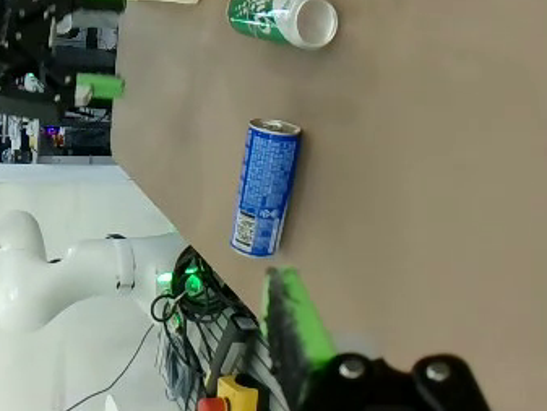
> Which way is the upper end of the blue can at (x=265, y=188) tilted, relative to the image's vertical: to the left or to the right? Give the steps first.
Ends: upper (x=277, y=120); lower (x=251, y=256)
Result: right
